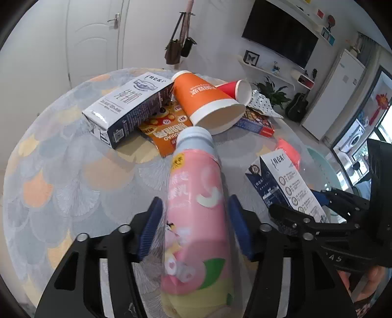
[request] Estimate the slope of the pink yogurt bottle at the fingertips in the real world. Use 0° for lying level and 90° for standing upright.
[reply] 3 degrees
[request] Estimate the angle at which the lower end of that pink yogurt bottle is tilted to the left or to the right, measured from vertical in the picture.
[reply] to the right by 3 degrees
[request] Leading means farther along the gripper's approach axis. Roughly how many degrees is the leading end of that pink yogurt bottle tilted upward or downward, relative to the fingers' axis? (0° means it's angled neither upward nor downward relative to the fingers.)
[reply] upward by 36 degrees
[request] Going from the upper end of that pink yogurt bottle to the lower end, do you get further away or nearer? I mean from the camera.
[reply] nearer
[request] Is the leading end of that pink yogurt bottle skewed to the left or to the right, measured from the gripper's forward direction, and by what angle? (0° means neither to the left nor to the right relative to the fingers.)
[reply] to the left by 3 degrees
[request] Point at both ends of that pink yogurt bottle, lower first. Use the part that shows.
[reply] (202, 317) and (191, 126)
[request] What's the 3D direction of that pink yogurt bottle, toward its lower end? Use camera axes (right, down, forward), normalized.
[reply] (0.05, 0.77, -0.64)
